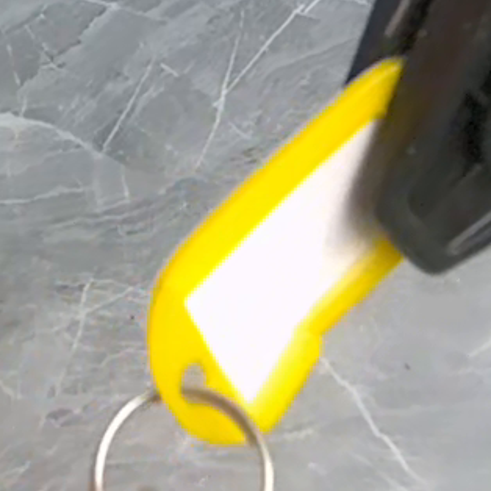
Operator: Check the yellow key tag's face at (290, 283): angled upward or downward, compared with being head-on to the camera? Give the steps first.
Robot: Normal (right, down, forward): (0.48, 0.38, -0.79)
Result: downward
